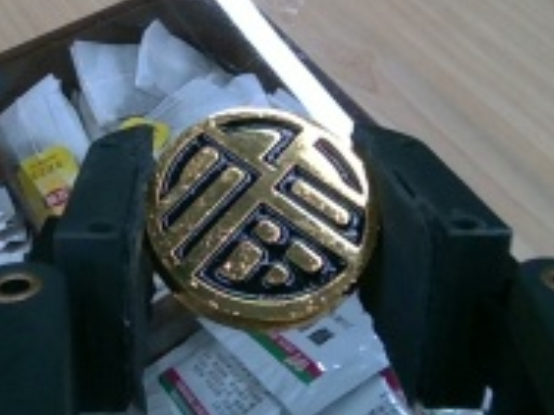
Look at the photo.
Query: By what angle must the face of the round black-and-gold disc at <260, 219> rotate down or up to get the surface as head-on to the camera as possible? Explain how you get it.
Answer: Normal (right, down, forward): [0.03, -0.45, -0.89]
Result: turn it 26 degrees down
